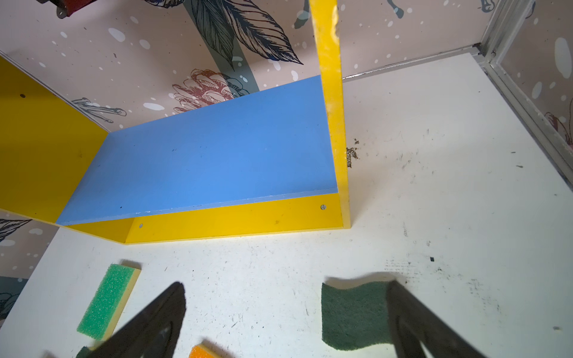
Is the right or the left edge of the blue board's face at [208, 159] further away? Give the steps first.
Normal (right, down, forward): [-0.29, -0.49, -0.83]
Result: left

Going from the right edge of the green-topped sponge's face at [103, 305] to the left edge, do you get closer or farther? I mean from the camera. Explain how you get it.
Normal (right, down, forward): [-0.24, -0.47, -0.85]
Result: farther

